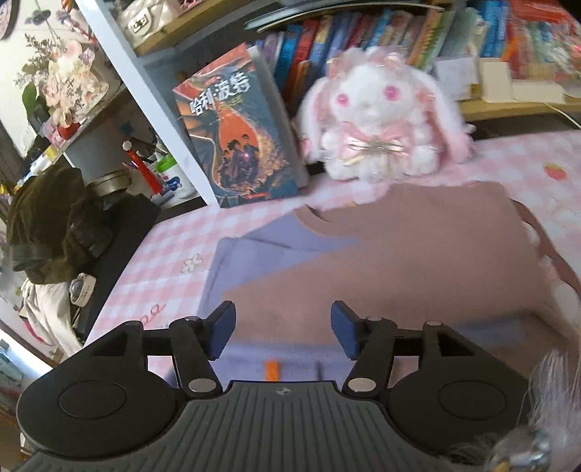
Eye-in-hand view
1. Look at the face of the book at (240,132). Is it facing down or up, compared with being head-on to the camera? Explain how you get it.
Normal (right, down, forward): (-0.44, 0.51, -0.73)
Result: Down
